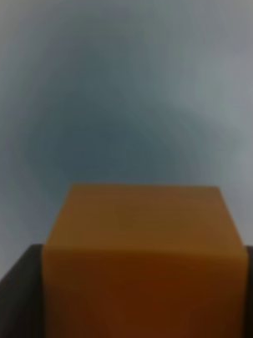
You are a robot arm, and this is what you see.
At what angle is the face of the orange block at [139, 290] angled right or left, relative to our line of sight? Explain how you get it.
Normal (right, down, forward): (-0.03, 0.21, -0.98)
Result: Left by 1 deg.
